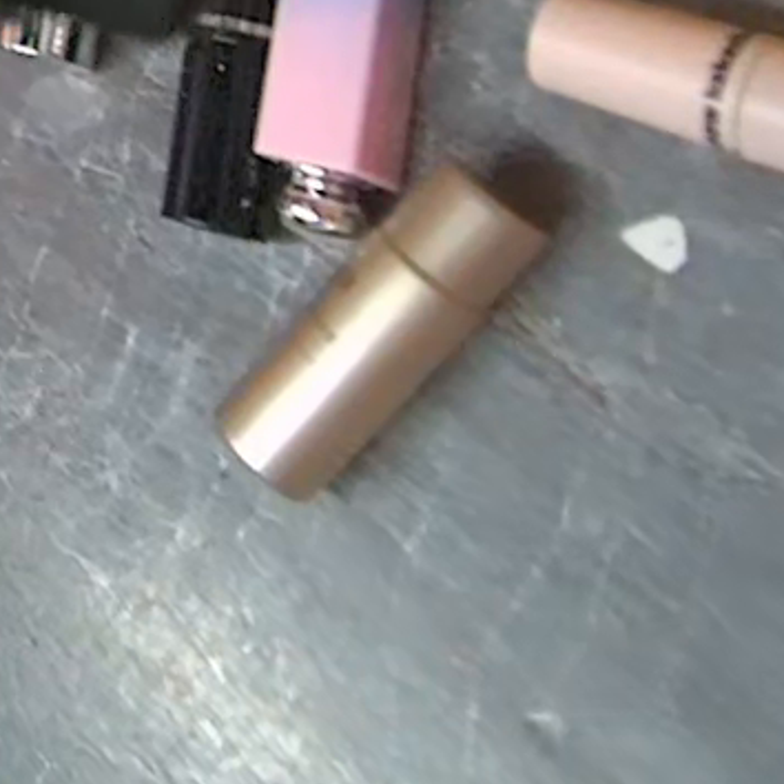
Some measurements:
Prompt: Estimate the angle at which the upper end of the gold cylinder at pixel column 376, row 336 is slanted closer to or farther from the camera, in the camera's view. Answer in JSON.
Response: {"direction": "closer", "degrees": 11}

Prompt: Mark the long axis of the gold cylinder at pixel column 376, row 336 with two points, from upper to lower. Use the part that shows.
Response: column 500, row 195 and column 255, row 474

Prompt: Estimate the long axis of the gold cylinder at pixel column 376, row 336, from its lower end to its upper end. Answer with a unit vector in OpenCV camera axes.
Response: [0.65, -0.73, -0.20]

